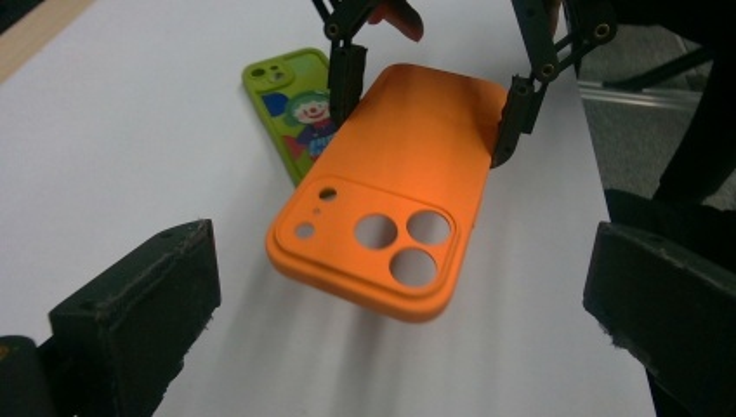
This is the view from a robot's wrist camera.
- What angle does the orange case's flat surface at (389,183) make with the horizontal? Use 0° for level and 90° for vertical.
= 7 deg
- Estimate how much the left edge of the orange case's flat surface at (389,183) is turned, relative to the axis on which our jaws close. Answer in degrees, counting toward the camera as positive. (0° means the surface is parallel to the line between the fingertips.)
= 3
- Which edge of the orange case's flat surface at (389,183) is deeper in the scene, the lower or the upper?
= Upper
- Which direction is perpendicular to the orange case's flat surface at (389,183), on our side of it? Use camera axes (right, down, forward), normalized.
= (0.06, -0.64, -0.76)
